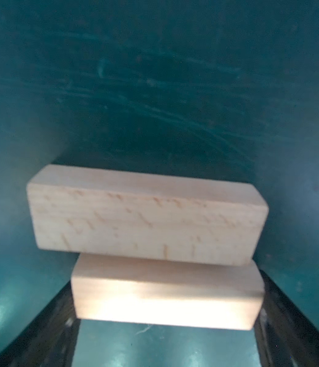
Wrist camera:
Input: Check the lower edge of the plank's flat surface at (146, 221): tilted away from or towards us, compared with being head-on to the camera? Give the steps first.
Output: Normal (right, down, forward): x=0.00, y=0.42, z=-0.91
Result: Away from us
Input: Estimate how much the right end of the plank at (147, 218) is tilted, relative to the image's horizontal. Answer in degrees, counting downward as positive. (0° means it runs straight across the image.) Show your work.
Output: Ends: right (268, 232); left (23, 204)
Result: 7
